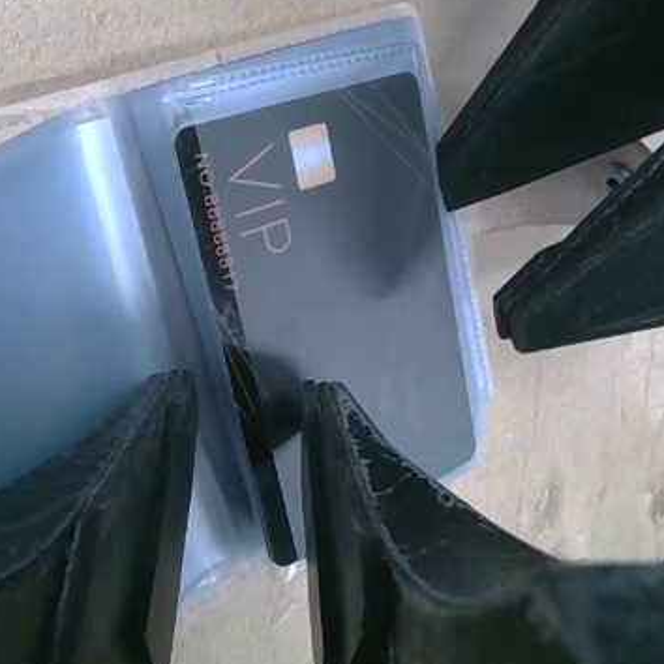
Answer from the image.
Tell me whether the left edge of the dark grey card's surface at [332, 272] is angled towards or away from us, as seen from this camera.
Towards.
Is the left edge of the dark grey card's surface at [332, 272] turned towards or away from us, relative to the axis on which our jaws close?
Towards.
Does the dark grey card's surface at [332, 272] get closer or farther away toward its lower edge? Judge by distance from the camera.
Farther away.
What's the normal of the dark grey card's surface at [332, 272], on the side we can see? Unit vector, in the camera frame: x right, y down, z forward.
(0.60, 0.17, -0.78)
